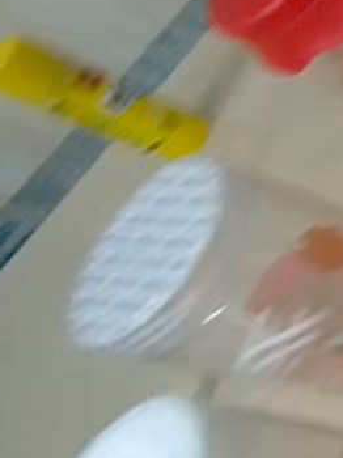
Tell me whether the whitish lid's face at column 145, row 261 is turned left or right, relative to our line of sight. Left
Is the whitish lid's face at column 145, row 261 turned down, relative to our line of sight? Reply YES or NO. NO
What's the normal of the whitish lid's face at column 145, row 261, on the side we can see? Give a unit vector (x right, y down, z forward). [-0.80, -0.39, -0.46]
